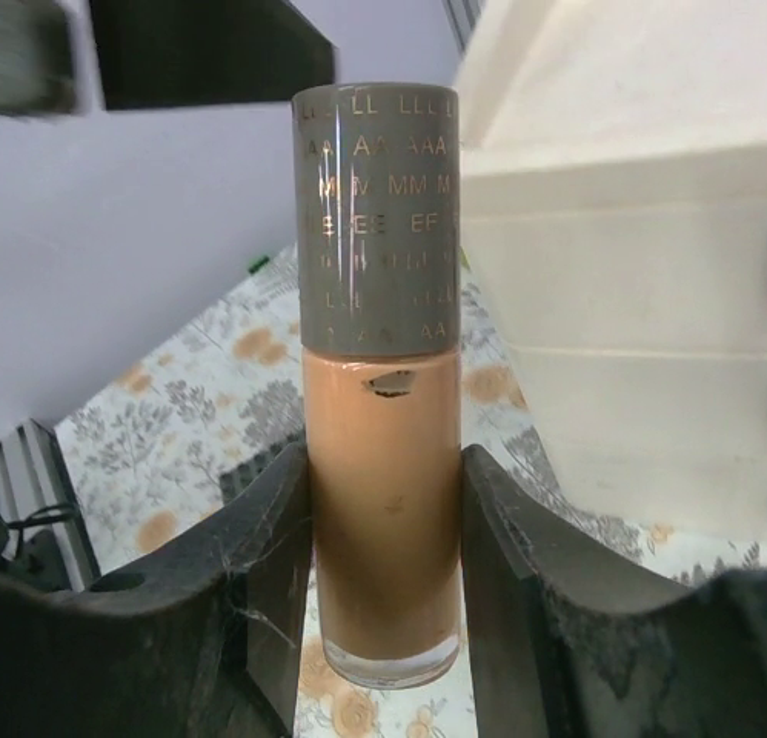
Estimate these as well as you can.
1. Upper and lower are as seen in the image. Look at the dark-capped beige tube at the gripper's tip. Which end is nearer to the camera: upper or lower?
the upper end
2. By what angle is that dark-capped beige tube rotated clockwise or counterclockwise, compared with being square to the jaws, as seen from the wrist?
1° clockwise
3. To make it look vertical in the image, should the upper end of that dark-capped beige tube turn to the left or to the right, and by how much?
0°
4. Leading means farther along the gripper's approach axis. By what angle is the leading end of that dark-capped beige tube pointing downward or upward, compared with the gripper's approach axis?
55° upward
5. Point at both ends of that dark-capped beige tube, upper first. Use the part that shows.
(382, 83) and (381, 688)
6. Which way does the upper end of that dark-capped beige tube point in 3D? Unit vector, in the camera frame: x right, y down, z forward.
[0.00, -0.97, -0.24]
